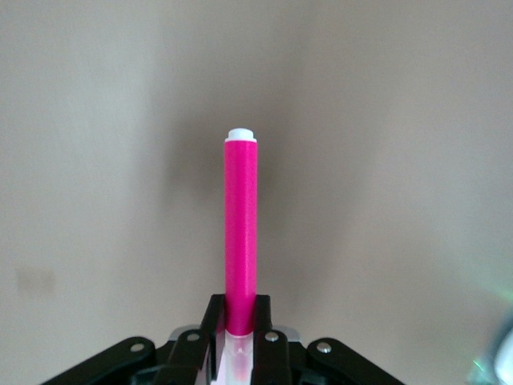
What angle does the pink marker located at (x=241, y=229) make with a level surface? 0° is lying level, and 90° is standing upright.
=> 14 degrees
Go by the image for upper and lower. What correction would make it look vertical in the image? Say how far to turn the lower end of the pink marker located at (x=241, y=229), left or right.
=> 0 degrees
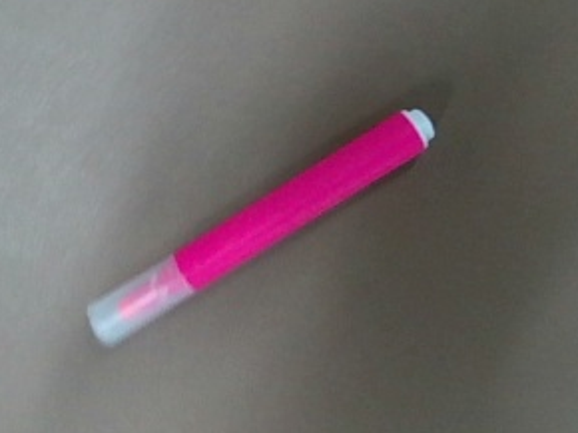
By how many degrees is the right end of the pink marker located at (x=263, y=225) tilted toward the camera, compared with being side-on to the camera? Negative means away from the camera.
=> 6
